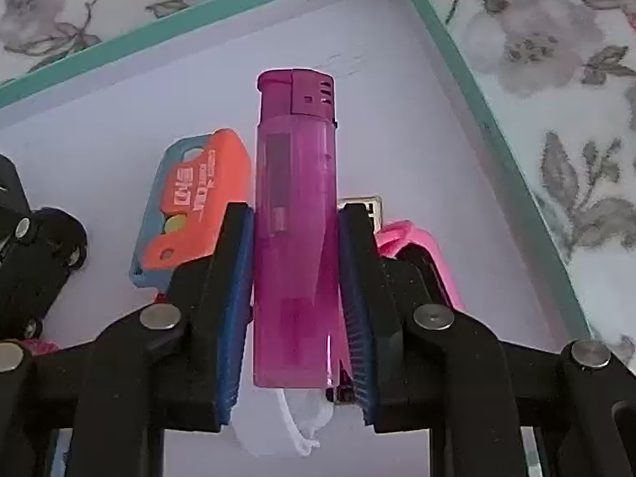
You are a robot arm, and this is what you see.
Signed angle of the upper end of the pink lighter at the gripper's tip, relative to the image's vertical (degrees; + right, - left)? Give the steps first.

Ends: upper x=301, y=69; lower x=292, y=388
Result: 2

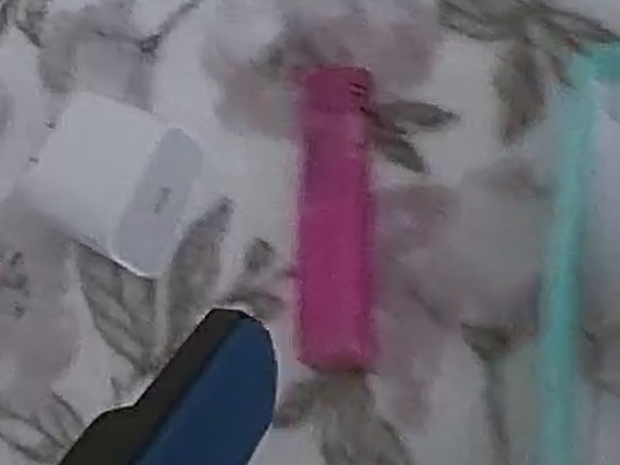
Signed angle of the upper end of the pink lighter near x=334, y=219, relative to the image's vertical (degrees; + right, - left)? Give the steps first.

Ends: upper x=336, y=67; lower x=339, y=370
Result: -1

